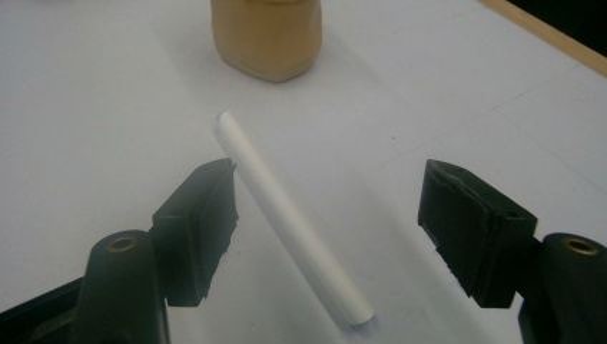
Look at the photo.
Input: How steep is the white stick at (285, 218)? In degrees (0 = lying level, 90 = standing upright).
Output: 1 deg
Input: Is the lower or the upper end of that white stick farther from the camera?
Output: the upper end
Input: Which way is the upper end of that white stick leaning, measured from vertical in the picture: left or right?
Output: left
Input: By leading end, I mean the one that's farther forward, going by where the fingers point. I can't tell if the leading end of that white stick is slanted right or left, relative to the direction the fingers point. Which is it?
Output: left
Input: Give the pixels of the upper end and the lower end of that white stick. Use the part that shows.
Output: (217, 116) and (359, 327)
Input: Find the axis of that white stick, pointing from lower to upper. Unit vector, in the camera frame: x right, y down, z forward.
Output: [-0.54, -0.70, 0.46]
